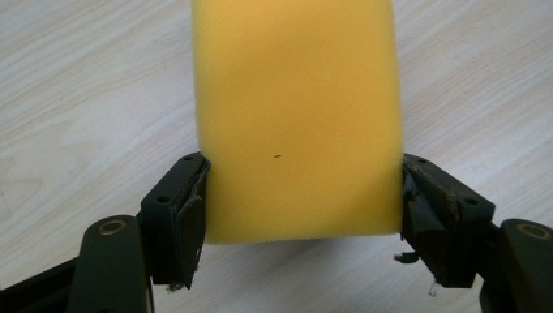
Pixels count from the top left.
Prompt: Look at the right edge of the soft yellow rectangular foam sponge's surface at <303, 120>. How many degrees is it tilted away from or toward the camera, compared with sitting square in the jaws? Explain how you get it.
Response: Normal (right, down, forward): x=-0.04, y=-0.02, z=-1.00
Line between the fingertips: x=1.00, y=0.00, z=0.00
Result: Toward the camera by 2 degrees.

